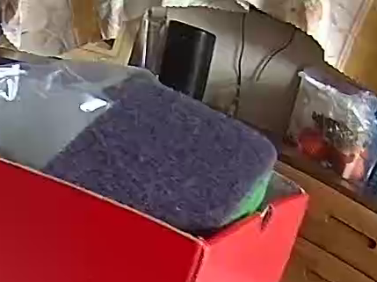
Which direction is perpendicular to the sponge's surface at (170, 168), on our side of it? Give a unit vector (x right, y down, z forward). (0.18, -0.75, -0.64)
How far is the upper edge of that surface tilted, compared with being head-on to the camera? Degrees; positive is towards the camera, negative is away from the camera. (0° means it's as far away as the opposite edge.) -47
